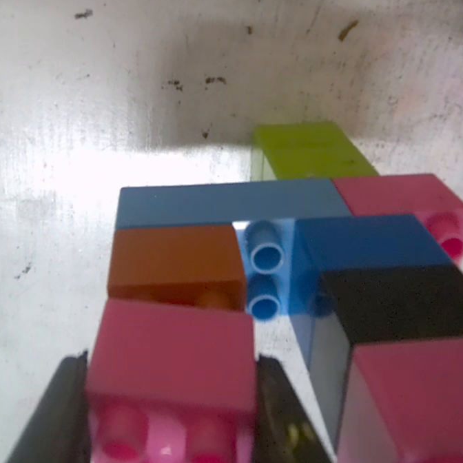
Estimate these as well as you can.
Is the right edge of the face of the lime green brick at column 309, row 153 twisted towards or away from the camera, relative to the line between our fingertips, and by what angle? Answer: Towards by 1°.
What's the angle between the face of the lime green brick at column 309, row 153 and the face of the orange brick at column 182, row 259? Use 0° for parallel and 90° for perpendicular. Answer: 4°.
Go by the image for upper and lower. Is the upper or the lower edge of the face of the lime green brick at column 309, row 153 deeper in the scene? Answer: Upper.
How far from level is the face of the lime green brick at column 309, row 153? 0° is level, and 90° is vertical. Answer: 82°.
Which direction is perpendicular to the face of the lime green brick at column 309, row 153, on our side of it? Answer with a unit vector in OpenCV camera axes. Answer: [0.05, -0.73, -0.69]
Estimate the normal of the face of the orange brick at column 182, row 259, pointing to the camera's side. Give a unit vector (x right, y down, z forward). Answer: [0.00, -0.76, -0.65]
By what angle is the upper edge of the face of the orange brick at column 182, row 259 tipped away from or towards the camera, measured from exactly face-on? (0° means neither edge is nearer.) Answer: Away by 47°.
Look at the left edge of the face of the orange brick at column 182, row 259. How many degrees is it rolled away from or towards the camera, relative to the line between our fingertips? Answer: Away by 4°.
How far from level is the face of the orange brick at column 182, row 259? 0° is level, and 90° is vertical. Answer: 86°.
